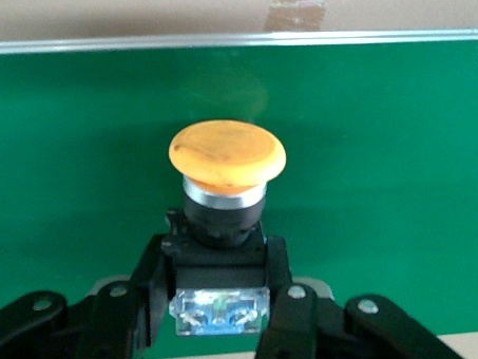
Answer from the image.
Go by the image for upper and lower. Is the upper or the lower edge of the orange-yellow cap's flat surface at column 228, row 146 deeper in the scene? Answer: Upper
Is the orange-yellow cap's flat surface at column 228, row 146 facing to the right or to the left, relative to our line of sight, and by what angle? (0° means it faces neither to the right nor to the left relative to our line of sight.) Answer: Right by 4°
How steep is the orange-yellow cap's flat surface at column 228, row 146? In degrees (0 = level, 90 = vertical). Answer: 80°
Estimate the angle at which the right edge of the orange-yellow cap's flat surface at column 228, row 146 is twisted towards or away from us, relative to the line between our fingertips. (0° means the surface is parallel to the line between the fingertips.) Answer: Away by 4°
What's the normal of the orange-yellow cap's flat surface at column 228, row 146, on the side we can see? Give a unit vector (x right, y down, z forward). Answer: (0.05, -0.79, -0.61)
